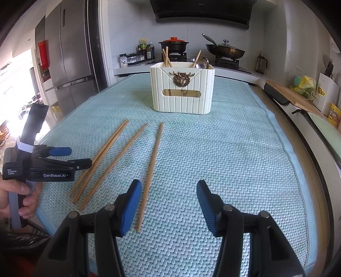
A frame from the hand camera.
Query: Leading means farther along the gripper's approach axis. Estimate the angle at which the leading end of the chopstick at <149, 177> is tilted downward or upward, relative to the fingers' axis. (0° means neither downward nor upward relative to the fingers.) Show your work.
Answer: Ends: upper <162, 122>; lower <138, 232>
Axis, lower to upper (right, down, forward): x=0.09, y=-0.64, z=0.77
Fingers: x=-0.02, y=-0.19, z=0.98
Result: Upward by 29°
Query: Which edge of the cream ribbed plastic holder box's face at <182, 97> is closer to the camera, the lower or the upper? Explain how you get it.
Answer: Normal (right, down, forward): x=-0.16, y=0.64, z=-0.75
Result: The upper edge
